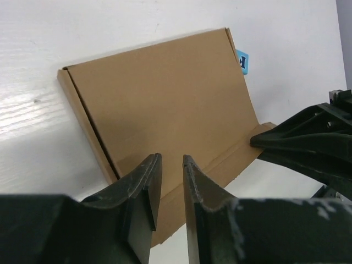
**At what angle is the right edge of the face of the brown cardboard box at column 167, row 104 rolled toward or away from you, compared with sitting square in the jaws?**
32° away

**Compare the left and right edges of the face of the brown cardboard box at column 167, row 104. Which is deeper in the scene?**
Right

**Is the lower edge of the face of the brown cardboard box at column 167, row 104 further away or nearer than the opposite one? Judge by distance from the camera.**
Nearer

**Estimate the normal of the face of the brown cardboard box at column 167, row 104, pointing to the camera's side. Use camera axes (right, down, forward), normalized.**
(0.52, -0.07, -0.85)

